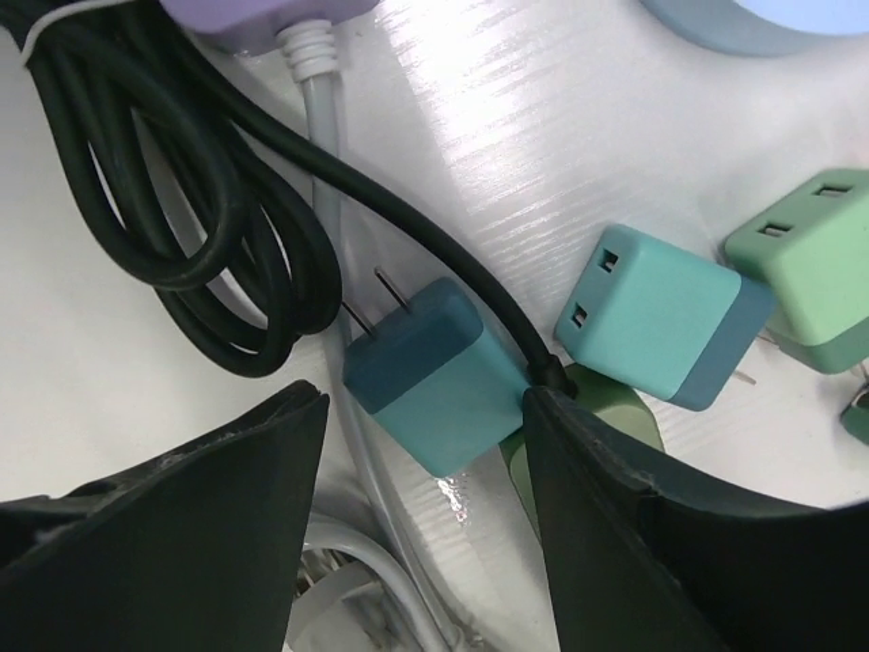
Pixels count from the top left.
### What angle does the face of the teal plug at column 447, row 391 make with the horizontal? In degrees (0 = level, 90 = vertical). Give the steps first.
Normal (right, down, forward): (0.09, 0.37, -0.92)
Up: (0.06, 0.35, -0.93)
Result: 2°.

